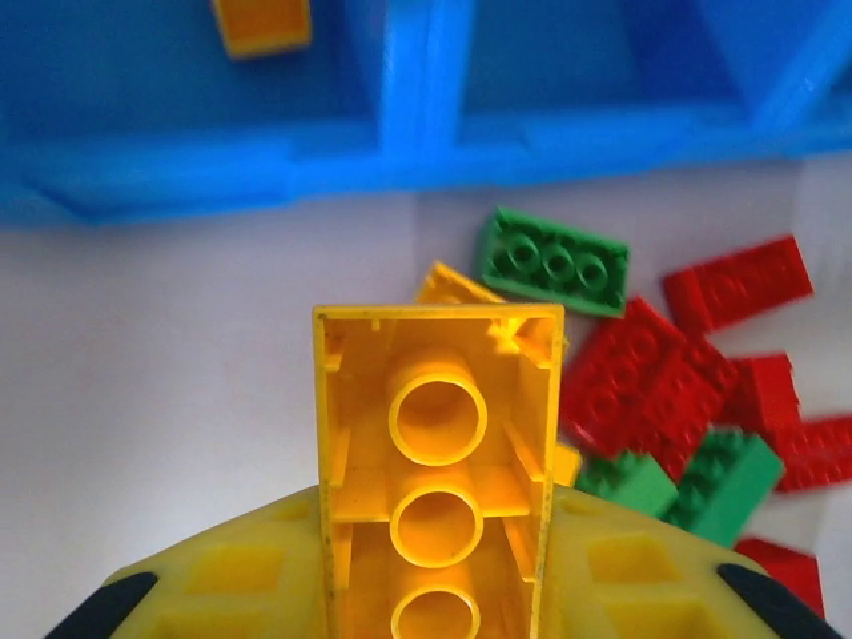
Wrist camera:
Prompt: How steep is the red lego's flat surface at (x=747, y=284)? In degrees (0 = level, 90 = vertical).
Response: 3°

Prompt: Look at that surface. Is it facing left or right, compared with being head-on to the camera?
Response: right

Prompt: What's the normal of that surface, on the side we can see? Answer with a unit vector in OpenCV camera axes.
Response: (0.23, -0.15, -0.96)

